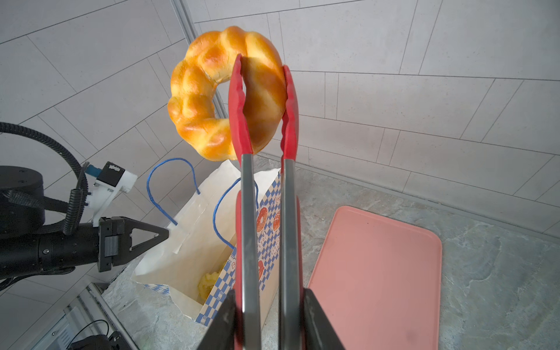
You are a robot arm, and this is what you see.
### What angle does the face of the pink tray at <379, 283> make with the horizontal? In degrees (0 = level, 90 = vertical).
1 deg.

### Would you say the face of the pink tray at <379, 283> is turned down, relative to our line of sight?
No.

